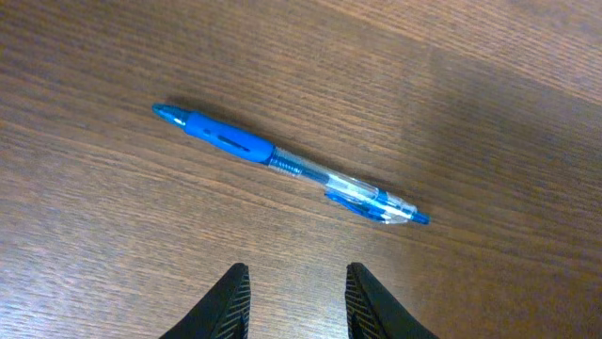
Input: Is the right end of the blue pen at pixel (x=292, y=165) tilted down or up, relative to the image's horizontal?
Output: down
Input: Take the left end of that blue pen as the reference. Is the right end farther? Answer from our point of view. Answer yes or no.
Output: yes
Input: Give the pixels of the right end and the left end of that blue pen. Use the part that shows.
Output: (x=427, y=225) and (x=154, y=104)
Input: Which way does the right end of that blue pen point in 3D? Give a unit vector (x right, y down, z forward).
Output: x=0.90, y=0.40, z=0.19
